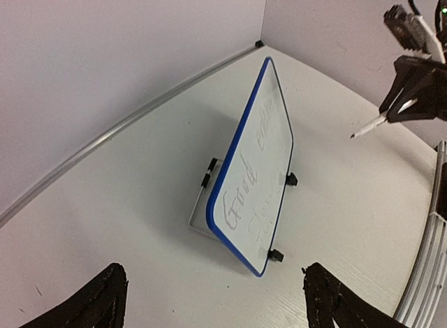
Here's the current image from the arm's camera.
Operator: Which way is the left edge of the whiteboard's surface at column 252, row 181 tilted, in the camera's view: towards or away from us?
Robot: towards us
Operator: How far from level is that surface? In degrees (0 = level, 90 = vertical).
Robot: 66°
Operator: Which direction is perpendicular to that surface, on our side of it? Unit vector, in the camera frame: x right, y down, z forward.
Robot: x=0.88, y=0.04, z=-0.46
